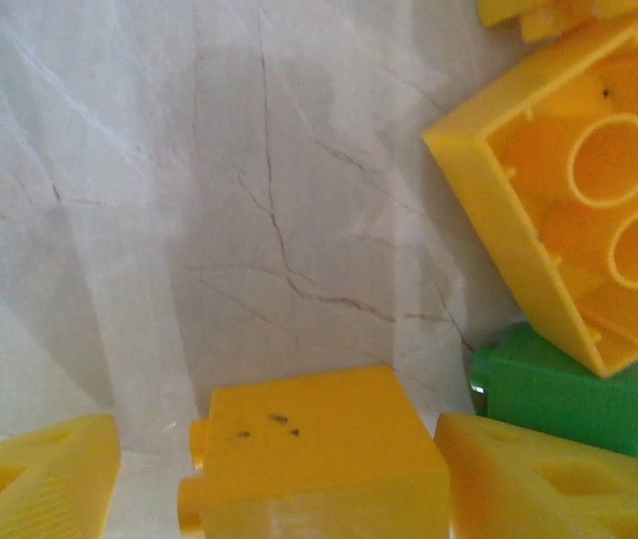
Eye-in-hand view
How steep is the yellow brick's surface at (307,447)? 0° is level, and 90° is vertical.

88°

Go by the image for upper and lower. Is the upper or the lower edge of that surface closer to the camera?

The lower edge

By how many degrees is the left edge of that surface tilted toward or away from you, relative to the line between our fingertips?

Away from me by 6°

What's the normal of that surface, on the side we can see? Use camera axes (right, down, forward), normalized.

x=-0.08, y=-0.94, z=-0.35

